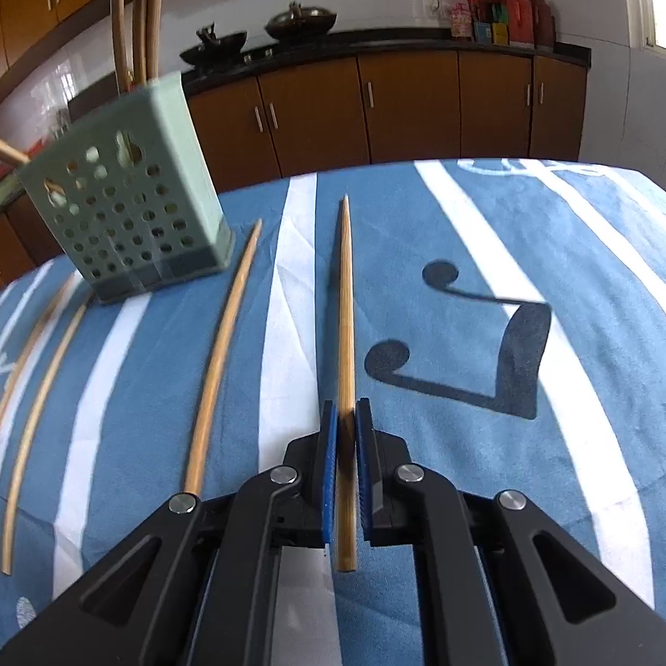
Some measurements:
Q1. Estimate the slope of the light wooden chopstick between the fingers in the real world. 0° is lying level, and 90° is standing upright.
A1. 2°.

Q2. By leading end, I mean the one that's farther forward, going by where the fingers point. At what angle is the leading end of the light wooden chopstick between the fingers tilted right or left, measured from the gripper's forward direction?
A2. 0°.

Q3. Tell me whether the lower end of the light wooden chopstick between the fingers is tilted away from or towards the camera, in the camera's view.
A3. Towards the camera.

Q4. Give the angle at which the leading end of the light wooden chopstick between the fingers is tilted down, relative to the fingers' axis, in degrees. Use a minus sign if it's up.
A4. -32

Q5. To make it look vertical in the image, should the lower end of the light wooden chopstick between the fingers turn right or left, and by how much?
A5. 0°.

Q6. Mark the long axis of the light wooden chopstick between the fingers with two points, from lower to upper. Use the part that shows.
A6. (x=346, y=571) and (x=346, y=196)

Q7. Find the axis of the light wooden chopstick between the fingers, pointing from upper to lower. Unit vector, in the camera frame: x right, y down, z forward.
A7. [-0.03, 0.74, -0.67]

